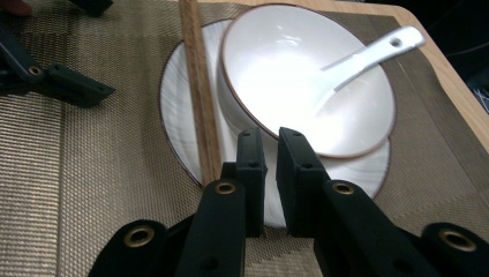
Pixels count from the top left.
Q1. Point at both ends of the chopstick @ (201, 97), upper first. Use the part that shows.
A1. (188, 0) and (213, 184)

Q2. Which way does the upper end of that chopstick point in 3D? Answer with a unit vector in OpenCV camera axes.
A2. [-0.18, -0.91, 0.37]

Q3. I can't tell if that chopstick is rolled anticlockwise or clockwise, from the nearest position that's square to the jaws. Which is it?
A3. anticlockwise

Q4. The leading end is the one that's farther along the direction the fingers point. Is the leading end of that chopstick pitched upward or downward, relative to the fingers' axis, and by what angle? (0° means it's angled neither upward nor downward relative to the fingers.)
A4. 50 degrees up

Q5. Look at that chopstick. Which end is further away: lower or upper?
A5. upper

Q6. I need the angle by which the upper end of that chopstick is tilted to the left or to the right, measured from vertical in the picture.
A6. 8 degrees left

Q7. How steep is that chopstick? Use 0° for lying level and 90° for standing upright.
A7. 2 degrees

